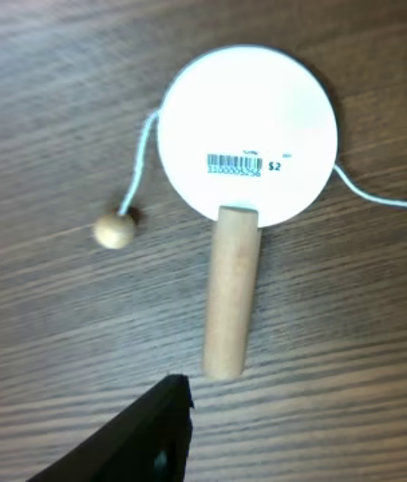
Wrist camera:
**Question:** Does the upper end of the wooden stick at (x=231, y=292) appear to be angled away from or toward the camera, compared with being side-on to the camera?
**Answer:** Toward the camera

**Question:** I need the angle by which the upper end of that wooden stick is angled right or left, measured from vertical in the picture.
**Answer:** Right by 7°

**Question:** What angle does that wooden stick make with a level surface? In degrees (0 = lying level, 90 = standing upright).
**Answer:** 6°

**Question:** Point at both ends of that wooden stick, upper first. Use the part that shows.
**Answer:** (x=241, y=209) and (x=221, y=379)

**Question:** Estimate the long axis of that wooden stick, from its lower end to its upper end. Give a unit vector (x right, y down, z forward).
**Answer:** [0.09, -0.94, -0.33]

